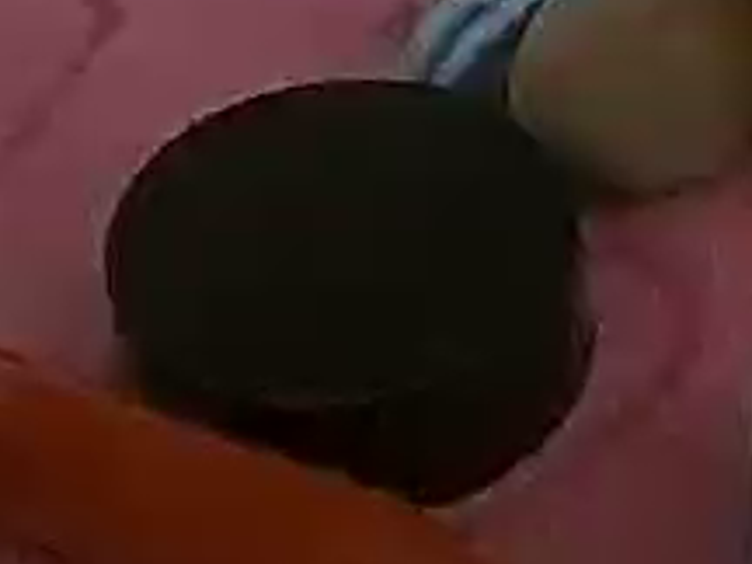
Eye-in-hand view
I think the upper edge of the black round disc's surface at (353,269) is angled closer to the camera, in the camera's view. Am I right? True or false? false
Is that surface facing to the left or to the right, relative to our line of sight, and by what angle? 5° left
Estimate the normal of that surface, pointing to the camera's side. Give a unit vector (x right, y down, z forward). [-0.05, -0.67, -0.74]
